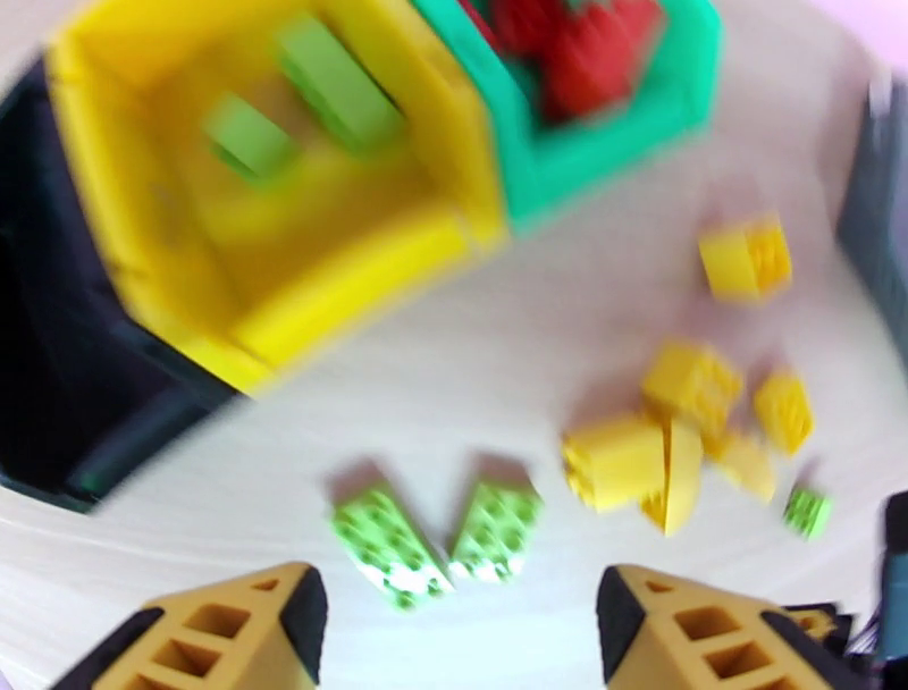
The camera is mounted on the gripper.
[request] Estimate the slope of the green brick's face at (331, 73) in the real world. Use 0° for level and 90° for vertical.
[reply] 2°.
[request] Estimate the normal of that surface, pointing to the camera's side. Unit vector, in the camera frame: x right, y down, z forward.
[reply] x=0.18, y=0.11, z=-0.98
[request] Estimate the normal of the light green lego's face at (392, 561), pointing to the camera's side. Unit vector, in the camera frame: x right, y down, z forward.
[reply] x=0.13, y=0.15, z=-0.98
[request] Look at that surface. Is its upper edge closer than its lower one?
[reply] Yes.
